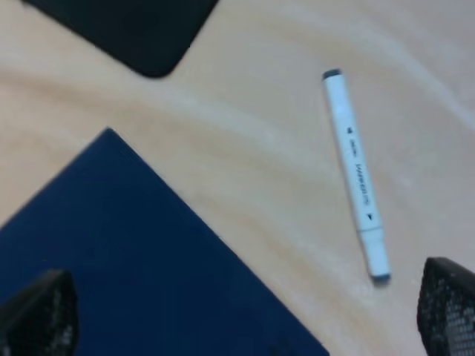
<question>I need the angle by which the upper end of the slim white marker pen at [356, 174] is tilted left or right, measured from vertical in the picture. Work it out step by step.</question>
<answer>Ends: upper [332, 69]; lower [382, 282]
Result: left by 13°</answer>
